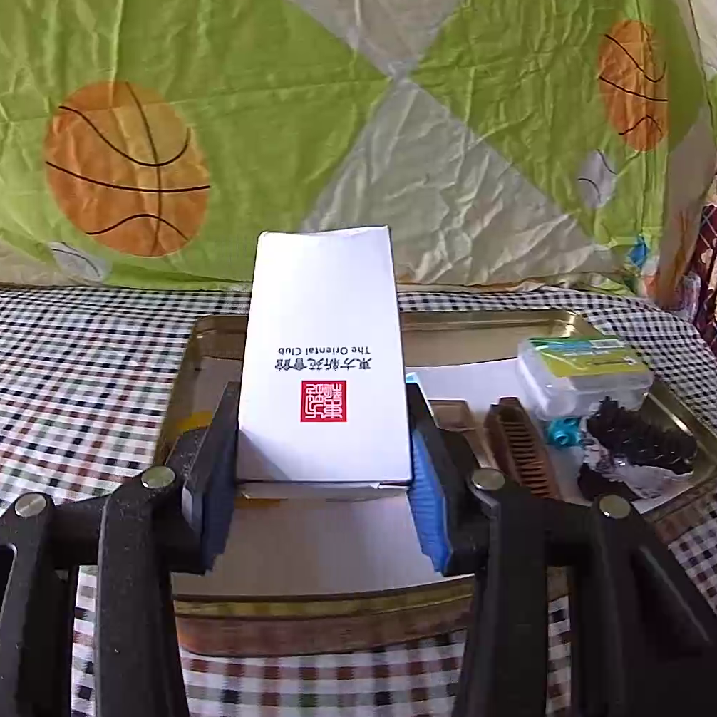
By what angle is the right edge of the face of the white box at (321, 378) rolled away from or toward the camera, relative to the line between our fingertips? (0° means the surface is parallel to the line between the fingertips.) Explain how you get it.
Normal (right, down, forward): (0.07, -0.46, -0.89)
Line between the fingertips: (1.00, -0.01, 0.09)
Result: 0°.

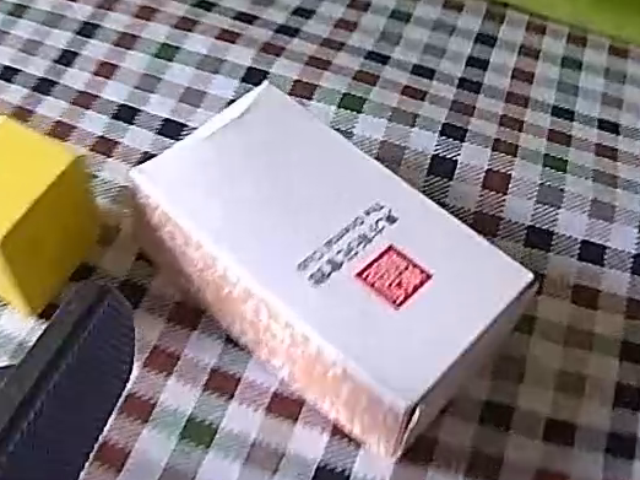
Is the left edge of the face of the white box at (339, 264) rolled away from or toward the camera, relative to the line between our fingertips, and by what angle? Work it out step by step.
Normal (right, down, forward): (0.04, -0.59, -0.80)
Line between the fingertips: (0.99, 0.01, -0.11)
Result: 7° toward the camera.

